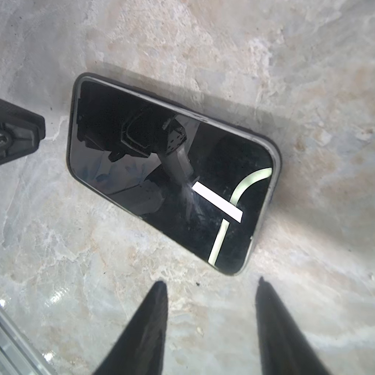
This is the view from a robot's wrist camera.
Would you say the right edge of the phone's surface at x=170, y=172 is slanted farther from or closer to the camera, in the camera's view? Closer to the camera.
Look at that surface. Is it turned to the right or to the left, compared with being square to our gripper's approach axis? To the left.
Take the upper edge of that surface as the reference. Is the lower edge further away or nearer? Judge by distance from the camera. Further away.
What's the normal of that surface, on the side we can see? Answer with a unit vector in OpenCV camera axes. x=-0.51, y=0.24, z=-0.83
